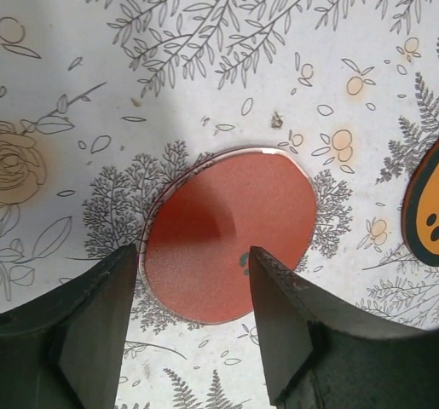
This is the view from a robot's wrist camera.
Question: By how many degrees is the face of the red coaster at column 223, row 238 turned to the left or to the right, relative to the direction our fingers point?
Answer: to the right by 21 degrees

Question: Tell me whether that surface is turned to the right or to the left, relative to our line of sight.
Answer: to the right

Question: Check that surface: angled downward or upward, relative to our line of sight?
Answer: downward

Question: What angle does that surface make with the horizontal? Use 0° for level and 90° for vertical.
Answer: 1 degree

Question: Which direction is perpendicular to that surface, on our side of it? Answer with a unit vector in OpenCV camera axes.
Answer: x=0.38, y=0.33, z=-0.86

